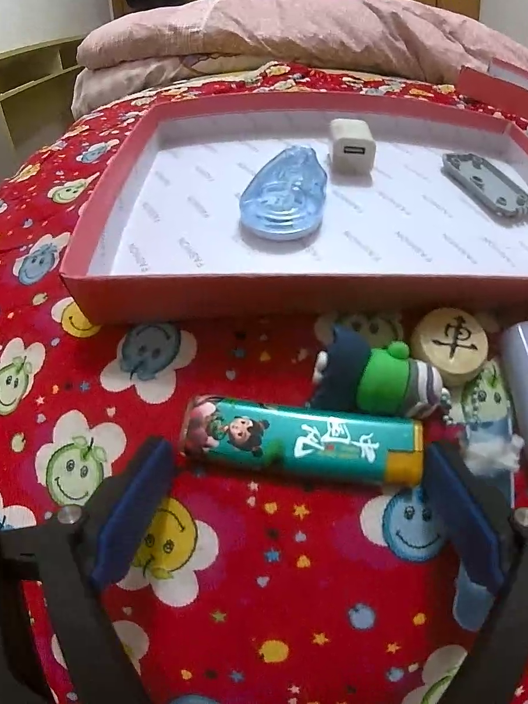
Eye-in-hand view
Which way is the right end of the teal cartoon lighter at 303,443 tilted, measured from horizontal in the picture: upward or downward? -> downward
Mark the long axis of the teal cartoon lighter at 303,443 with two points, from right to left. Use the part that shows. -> 424,456 and 183,422
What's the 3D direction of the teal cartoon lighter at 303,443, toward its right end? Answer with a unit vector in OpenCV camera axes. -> (0.98, 0.14, -0.15)
